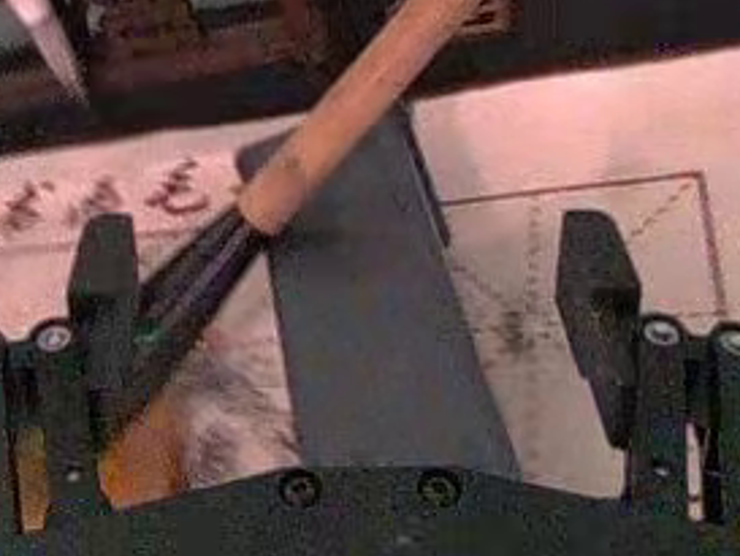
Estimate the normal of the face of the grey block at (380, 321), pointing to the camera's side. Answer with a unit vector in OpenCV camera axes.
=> (-0.27, -0.63, -0.73)
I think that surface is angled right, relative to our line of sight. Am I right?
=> nope
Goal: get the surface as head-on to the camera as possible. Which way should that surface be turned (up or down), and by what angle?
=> turn it 38° down
